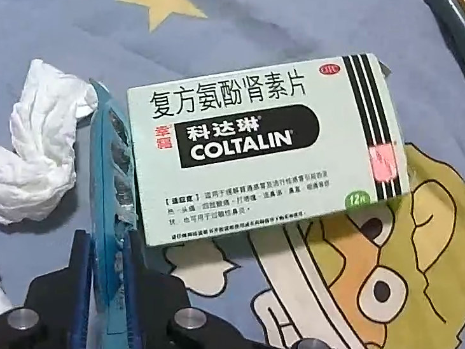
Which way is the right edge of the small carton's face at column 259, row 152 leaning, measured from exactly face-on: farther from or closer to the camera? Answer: farther
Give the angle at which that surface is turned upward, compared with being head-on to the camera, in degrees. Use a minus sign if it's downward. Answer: 13
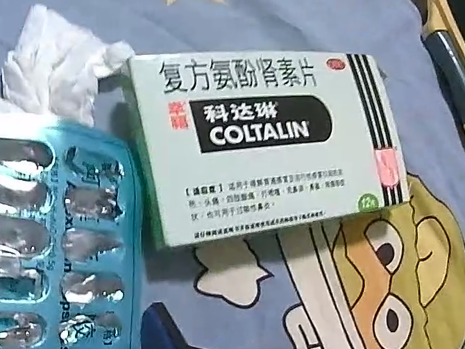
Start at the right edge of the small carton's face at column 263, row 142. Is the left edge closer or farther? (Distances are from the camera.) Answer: closer
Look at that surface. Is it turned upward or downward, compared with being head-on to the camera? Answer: up
